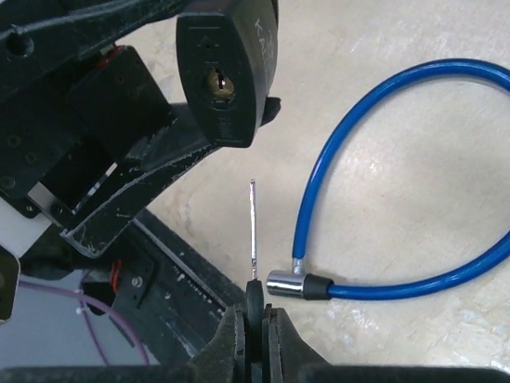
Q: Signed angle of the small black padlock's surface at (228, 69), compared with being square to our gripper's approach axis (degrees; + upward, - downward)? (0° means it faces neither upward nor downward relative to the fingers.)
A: -9
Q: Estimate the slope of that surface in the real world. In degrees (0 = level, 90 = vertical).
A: 55°
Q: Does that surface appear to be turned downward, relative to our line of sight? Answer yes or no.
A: yes
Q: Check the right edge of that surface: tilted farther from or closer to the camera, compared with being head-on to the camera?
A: closer
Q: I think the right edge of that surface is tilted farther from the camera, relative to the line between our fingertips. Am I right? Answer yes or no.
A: no
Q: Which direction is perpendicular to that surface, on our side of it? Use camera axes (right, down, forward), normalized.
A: (-0.21, 0.70, -0.68)
